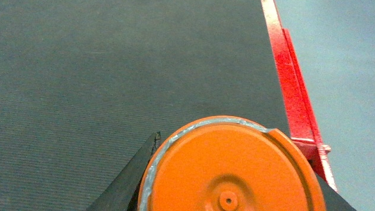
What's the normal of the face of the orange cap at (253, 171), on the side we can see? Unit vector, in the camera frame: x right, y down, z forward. (0.02, -0.32, -0.95)
